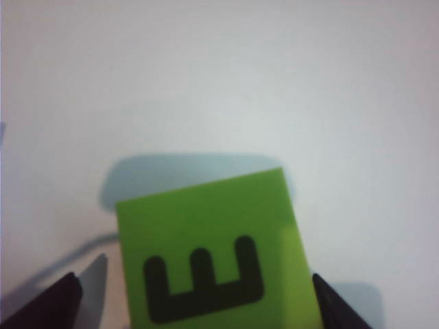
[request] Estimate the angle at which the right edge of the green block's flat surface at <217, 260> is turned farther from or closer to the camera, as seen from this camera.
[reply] 2 deg farther from the camera
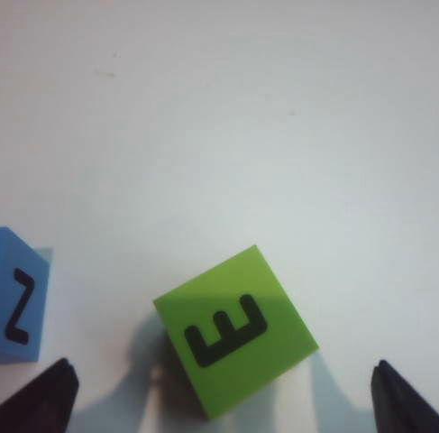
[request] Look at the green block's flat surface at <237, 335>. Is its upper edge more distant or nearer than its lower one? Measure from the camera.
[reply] more distant
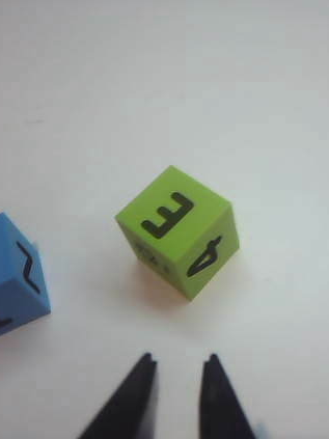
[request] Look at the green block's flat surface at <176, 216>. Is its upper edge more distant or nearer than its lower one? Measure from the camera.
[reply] more distant
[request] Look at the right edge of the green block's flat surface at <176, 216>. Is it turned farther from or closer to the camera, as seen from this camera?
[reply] closer to the camera
